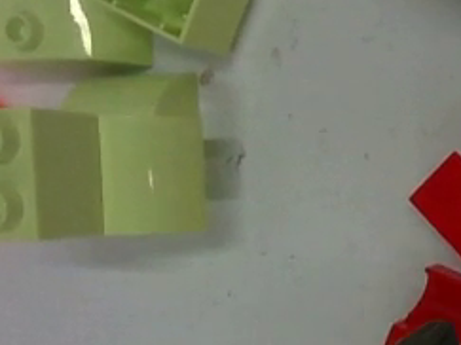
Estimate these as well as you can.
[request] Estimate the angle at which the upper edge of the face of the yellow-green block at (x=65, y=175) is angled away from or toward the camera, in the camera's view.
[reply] 2 degrees away
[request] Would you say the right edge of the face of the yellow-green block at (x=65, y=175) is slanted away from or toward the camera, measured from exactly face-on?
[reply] away
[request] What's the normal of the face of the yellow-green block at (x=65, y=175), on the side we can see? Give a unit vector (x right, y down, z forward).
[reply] [0.76, -0.03, -0.65]
